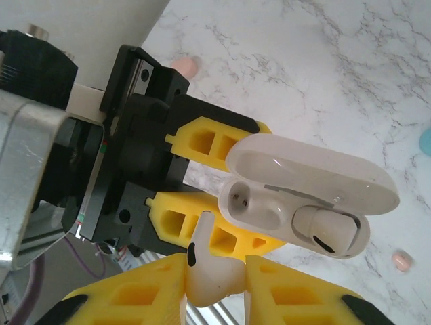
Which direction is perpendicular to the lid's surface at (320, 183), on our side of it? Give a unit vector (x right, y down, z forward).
[-0.34, 0.72, -0.60]
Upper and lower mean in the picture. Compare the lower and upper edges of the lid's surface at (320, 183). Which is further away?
lower
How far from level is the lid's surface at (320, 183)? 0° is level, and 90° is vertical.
55 degrees
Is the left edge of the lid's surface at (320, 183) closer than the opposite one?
no
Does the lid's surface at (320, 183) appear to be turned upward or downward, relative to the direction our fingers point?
down
